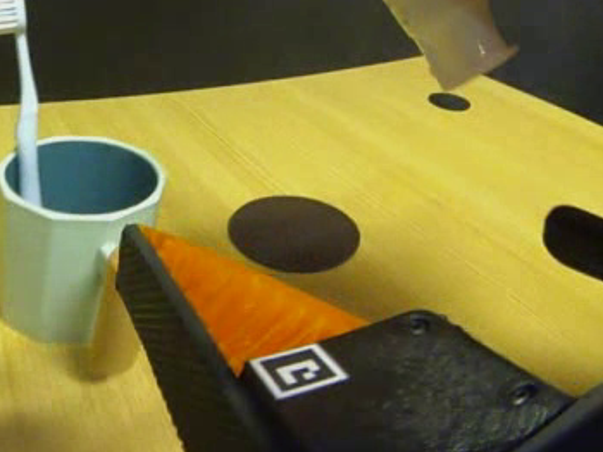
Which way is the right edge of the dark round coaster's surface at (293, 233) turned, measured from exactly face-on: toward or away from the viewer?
Away from the viewer
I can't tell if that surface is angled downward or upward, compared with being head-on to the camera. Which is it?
Upward
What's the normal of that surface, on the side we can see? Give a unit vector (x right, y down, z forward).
(0.28, -0.75, -0.60)
